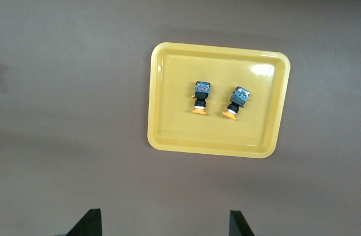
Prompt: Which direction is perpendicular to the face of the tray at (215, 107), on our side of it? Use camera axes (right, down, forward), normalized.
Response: [-0.01, 0.14, -0.99]

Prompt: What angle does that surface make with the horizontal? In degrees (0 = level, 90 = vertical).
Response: 0°

